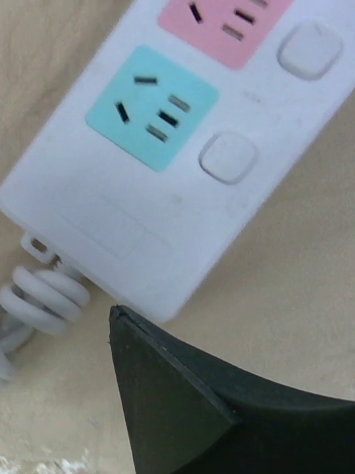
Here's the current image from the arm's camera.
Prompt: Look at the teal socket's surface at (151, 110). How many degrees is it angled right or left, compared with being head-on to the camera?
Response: 2 degrees right.

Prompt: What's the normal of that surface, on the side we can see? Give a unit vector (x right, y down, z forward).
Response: x=0.11, y=-0.06, z=-0.99

